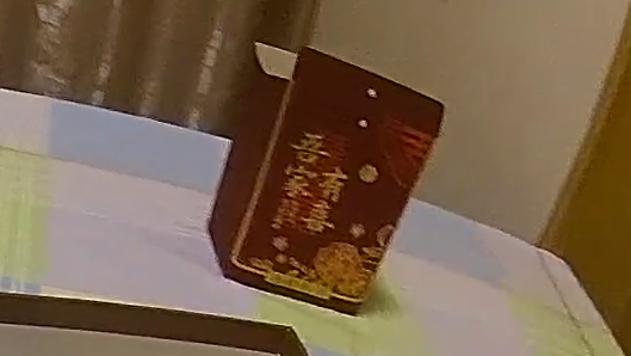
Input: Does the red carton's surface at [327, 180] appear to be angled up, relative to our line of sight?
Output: nope
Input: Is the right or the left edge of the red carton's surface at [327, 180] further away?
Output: right
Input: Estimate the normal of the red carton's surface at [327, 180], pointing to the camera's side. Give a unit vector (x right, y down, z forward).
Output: [0.24, 0.43, -0.87]
